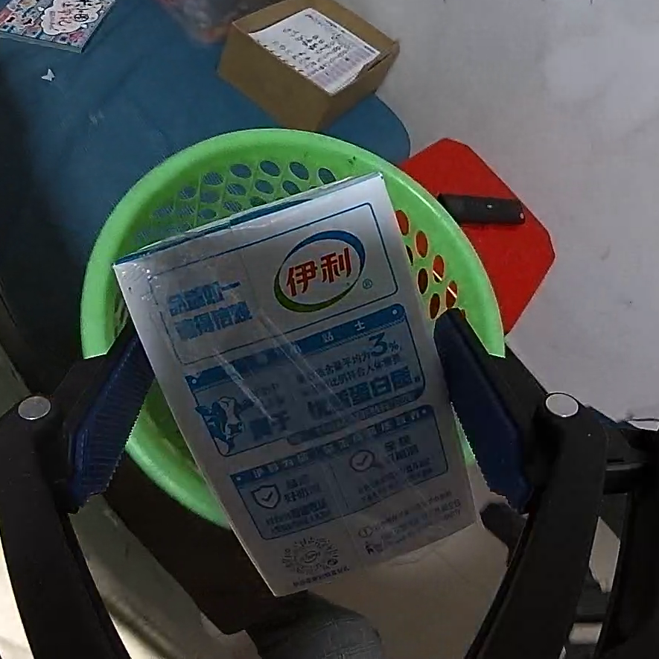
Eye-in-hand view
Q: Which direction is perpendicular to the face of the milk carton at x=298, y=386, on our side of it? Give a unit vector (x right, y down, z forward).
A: [0.21, 0.22, -0.95]
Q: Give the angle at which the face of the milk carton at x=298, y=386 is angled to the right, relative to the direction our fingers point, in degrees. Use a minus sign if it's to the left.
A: 7
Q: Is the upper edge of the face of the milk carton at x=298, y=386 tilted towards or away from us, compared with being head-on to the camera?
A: towards
